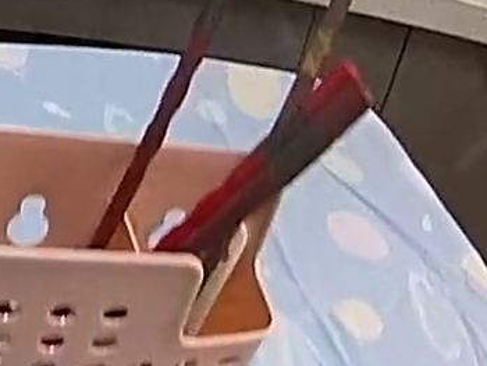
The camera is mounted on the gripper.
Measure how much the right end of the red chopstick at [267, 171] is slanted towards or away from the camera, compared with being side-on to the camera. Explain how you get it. Ends: right [361, 73]; left [168, 265]
Axis, left to right (right, down, forward): (0.69, -0.64, -0.33)
Result: 18 degrees towards.
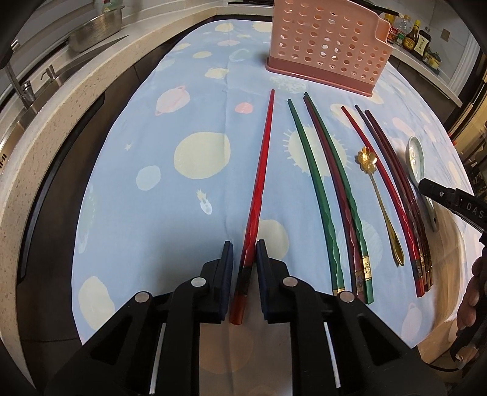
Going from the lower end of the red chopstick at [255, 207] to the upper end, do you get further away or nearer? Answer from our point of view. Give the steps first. Ends: upper [272, 89]; lower [235, 324]
Axis, lower to upper (right, down, forward): (0.17, -0.89, 0.43)
Result: Further away.
